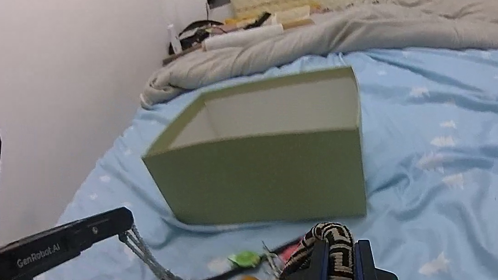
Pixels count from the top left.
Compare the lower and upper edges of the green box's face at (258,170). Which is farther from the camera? lower
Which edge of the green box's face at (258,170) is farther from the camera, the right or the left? left
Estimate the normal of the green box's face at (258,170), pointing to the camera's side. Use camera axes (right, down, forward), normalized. (-0.29, 0.49, -0.82)
